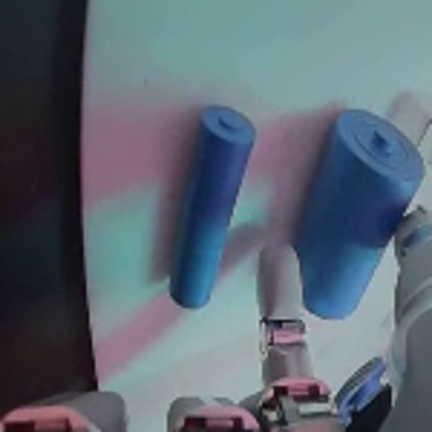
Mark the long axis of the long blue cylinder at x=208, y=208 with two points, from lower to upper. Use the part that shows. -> x=189, y=307 and x=231, y=110
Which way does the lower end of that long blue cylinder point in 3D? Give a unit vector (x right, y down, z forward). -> [-0.21, 0.78, 0.59]
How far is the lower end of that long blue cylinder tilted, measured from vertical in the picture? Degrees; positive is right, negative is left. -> -12
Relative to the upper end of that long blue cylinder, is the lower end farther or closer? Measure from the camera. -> farther
